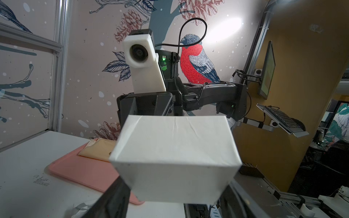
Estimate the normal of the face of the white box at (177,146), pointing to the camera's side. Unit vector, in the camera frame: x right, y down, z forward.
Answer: x=-0.03, y=-0.70, z=-0.71
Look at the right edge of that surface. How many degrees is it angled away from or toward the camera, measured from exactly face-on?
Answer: toward the camera by 1°
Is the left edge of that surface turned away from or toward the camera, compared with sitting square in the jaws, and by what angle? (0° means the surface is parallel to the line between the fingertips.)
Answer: away from the camera by 2°
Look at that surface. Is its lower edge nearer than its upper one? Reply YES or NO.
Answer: YES
